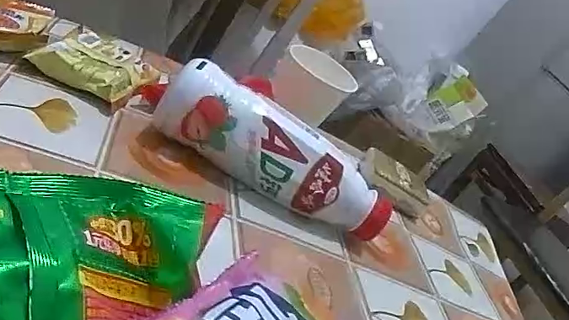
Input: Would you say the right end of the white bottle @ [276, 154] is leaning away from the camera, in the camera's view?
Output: Yes.
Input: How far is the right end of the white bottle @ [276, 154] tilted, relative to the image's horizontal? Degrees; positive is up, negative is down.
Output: -32
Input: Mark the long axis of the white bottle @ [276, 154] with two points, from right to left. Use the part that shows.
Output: [385, 226] and [164, 86]
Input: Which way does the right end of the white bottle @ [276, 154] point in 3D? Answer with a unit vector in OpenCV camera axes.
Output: (0.82, 0.54, 0.18)
